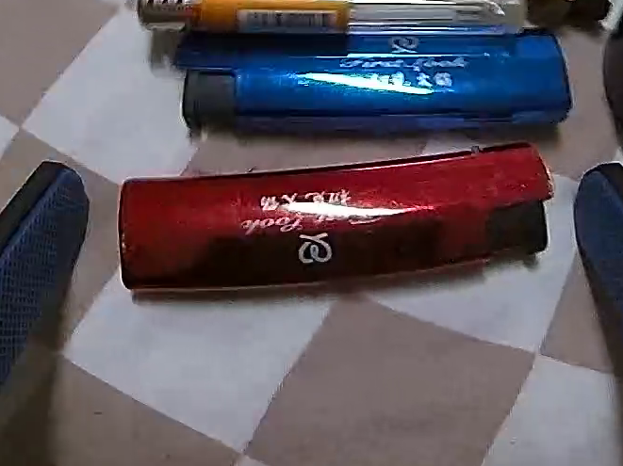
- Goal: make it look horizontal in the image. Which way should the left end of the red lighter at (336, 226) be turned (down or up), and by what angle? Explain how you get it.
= Ends: left (118, 242); right (552, 189)
Result: Turn it up by 7°.
